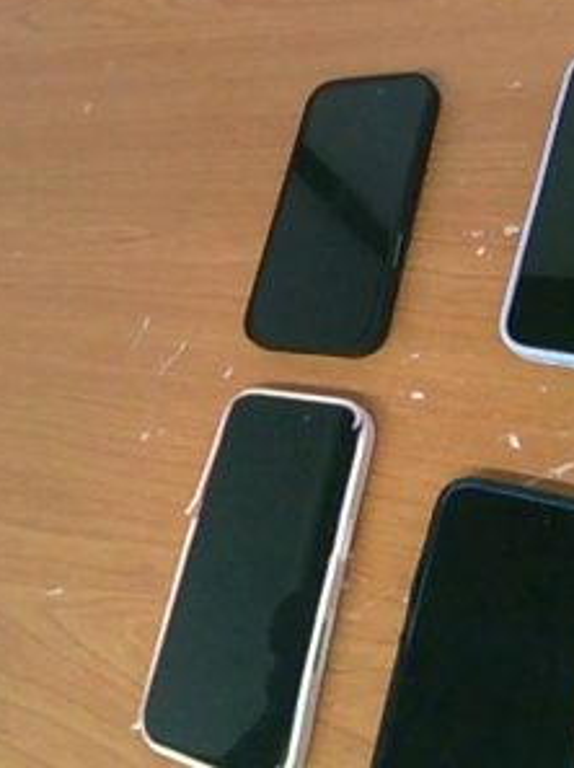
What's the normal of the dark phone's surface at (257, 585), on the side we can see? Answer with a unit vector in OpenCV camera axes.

x=-0.51, y=-0.33, z=-0.80

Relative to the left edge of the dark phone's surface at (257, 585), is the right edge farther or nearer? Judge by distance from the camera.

Nearer.

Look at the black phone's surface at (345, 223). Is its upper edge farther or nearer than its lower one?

Farther.

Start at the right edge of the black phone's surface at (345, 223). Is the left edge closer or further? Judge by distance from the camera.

Further.

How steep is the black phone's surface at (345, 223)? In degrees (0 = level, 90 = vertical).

0°.

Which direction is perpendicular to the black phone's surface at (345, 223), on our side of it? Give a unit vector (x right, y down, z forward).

x=-0.51, y=-0.33, z=-0.80

